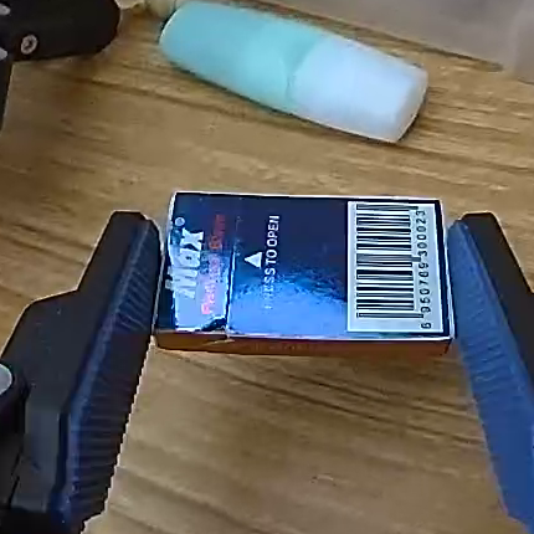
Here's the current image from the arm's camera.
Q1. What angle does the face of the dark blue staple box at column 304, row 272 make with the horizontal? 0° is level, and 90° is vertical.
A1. 9°

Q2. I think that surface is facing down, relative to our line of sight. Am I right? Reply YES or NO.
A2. NO

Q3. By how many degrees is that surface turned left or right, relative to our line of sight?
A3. 0°

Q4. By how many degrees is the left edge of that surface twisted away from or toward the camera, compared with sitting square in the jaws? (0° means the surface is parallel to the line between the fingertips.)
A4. Away from the camera by 1°

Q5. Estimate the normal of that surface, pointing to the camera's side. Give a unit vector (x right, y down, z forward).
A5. (-0.04, -0.43, -0.90)

